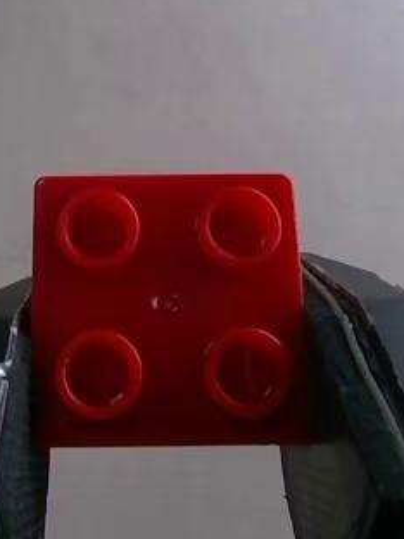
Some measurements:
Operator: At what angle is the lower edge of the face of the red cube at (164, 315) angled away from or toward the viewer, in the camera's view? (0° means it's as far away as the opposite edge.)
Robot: 4 degrees toward the viewer
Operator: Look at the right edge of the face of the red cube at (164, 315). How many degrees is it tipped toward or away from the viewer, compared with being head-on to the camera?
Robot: 2 degrees away from the viewer
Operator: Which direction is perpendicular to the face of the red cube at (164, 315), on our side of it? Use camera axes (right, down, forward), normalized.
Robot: x=0.09, y=-0.14, z=-0.99
